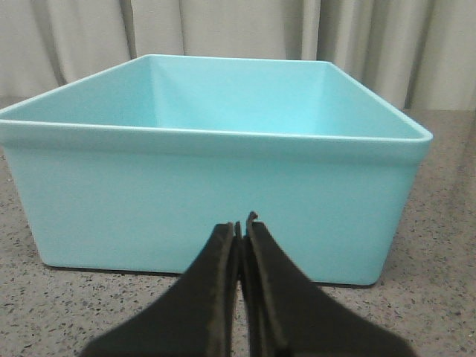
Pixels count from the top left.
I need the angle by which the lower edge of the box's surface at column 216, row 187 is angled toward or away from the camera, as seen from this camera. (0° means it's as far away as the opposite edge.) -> away by 33°
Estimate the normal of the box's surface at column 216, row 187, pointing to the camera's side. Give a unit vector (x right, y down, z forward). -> (-0.05, 0.52, -0.85)
